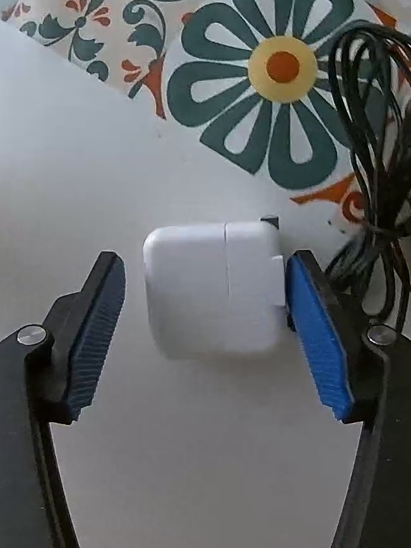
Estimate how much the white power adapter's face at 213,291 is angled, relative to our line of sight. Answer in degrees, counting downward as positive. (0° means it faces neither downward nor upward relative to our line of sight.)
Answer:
11
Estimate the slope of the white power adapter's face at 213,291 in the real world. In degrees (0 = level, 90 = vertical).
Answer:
1 degree
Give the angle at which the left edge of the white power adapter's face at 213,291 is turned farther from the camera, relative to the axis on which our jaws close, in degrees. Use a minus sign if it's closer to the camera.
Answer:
8
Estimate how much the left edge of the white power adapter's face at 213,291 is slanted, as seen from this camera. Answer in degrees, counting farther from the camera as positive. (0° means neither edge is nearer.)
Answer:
6
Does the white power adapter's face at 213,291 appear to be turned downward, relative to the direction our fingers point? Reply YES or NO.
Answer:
NO
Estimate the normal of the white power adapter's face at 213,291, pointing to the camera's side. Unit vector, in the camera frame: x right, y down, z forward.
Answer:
[-0.13, 0.14, -0.98]
